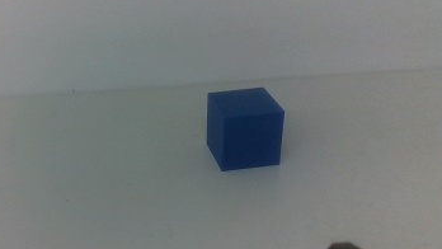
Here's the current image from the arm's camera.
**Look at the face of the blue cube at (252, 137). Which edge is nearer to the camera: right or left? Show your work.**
Normal (right, down, forward): (0.27, 0.50, -0.82)
Result: left

